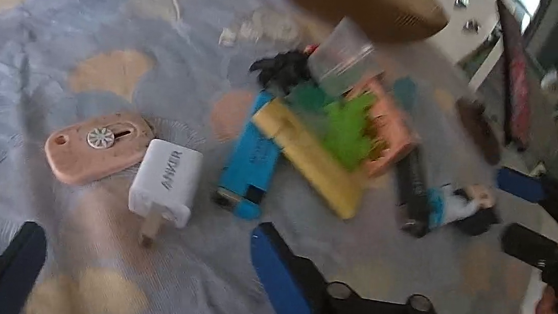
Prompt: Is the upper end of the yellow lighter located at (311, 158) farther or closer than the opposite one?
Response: Closer.

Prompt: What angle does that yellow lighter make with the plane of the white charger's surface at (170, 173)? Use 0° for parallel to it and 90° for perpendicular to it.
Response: 12 deg.

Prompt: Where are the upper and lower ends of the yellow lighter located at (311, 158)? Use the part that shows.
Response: (262, 106) and (357, 212)

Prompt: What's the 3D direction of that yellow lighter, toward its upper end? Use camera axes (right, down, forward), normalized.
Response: x=-0.69, y=-0.72, z=-0.11

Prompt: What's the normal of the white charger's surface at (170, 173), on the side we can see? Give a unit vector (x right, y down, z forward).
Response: x=0.36, y=-0.53, z=-0.77

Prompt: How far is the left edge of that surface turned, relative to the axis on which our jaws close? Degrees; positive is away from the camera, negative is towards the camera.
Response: 0

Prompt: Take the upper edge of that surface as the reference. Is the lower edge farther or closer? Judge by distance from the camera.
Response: Closer.

